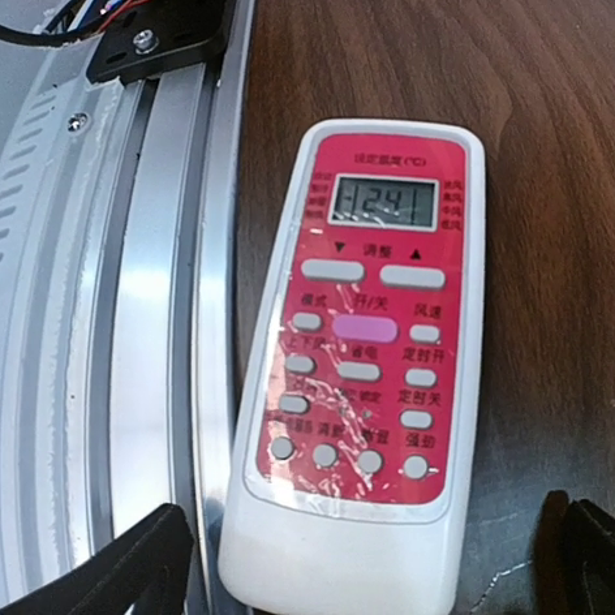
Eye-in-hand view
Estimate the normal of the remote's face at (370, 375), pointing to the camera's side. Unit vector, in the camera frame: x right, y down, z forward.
[-0.20, -0.32, -0.93]

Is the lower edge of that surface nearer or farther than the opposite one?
Nearer

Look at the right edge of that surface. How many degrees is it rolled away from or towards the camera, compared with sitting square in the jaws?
Towards by 3°

